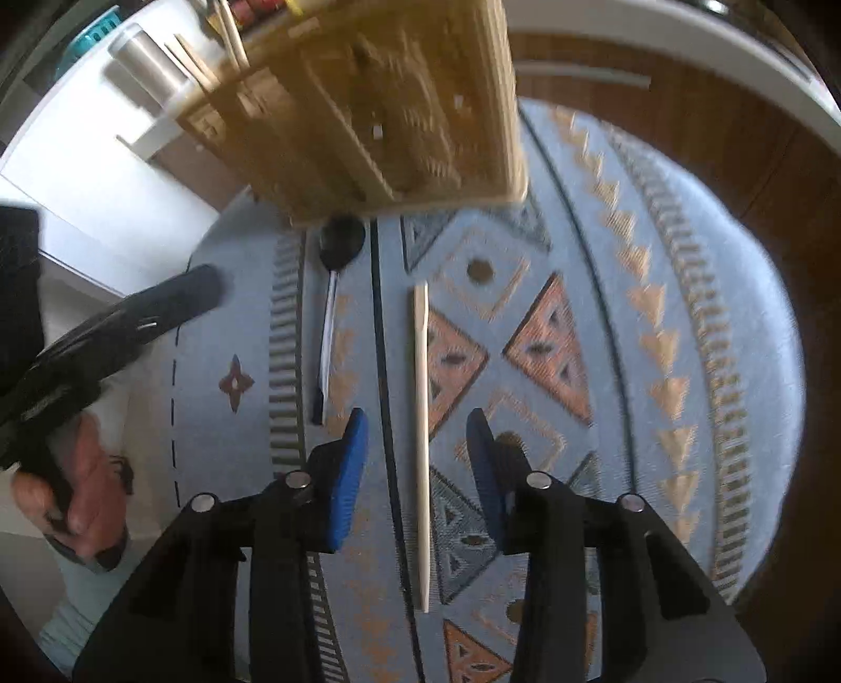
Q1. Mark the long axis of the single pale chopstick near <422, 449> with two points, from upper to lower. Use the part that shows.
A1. <419, 282> and <424, 612>

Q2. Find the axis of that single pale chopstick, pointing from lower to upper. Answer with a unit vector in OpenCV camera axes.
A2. [-0.02, -0.97, 0.26]

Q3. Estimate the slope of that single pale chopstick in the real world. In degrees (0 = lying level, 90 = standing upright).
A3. 0 degrees

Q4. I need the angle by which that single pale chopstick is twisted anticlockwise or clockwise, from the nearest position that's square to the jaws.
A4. 1 degree anticlockwise

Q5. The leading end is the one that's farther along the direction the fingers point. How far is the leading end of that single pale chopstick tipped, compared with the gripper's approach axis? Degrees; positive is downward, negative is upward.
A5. -60

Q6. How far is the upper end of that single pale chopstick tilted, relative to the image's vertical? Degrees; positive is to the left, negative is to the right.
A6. 1

